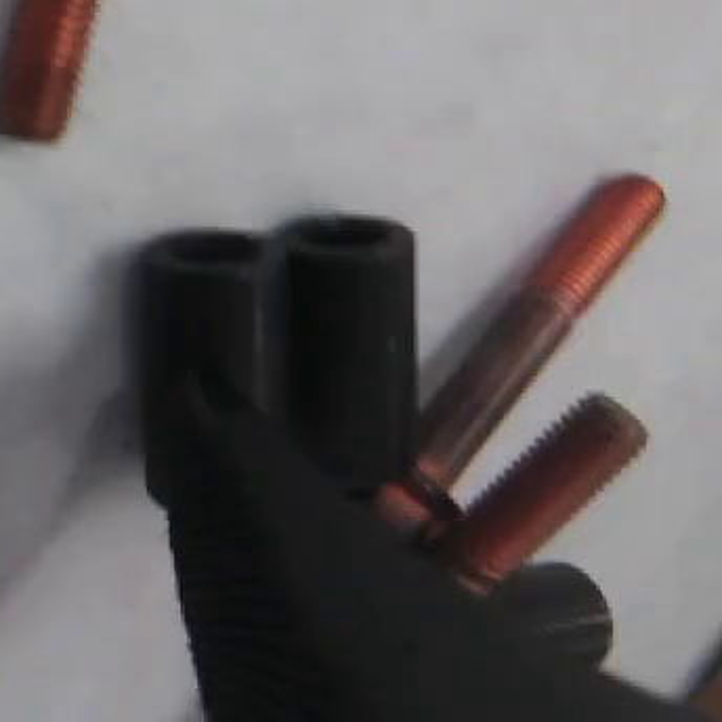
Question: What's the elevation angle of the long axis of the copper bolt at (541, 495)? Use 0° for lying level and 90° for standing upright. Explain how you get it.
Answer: Ends: right (626, 410); left (458, 577)
Axis, left to right (right, down, forward): x=0.57, y=-0.71, z=-0.42
Up: x=0.67, y=0.32, z=-0.67
Result: 26°

